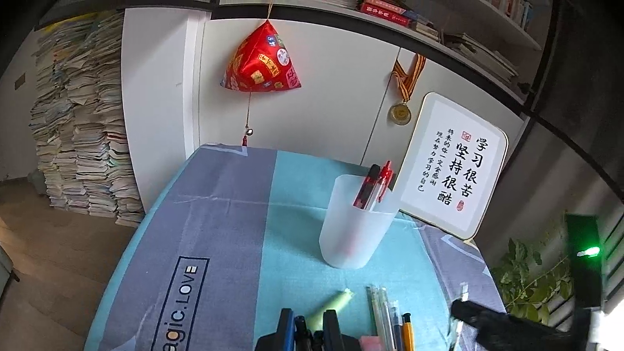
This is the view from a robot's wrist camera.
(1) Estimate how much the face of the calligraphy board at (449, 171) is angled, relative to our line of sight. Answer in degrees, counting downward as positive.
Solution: 0
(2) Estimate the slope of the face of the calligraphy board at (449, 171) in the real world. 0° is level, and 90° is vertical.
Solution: 65 deg.
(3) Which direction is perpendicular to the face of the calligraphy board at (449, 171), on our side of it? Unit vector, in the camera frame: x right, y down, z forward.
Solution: x=-0.19, y=0.03, z=-0.98
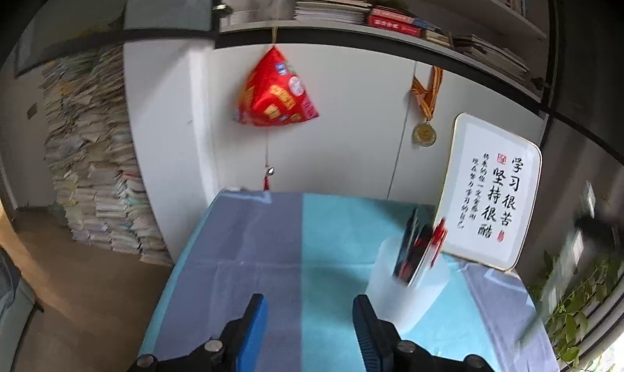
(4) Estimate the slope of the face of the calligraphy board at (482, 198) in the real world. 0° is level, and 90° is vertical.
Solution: 65 deg.
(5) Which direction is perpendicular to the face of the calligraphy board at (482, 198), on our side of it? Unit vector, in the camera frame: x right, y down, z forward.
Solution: x=-0.28, y=0.02, z=-0.96
